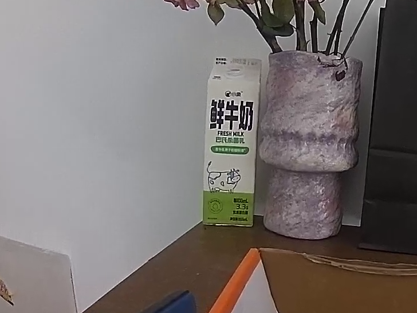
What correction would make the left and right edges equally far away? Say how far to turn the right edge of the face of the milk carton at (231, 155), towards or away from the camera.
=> Turn it away from the camera by 6 degrees.
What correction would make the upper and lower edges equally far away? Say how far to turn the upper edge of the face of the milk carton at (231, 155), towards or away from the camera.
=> Turn it away from the camera by 7 degrees.
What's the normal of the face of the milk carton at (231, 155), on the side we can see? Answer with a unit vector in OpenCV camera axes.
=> (-0.15, 0.13, -0.98)
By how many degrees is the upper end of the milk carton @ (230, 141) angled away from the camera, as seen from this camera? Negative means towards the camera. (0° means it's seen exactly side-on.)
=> -5
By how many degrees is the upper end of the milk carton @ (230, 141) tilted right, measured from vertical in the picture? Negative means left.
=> 1
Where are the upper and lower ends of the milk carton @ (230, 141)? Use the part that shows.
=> (233, 57) and (229, 226)
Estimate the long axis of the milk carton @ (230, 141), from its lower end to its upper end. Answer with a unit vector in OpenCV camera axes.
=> (0.00, -0.99, -0.12)
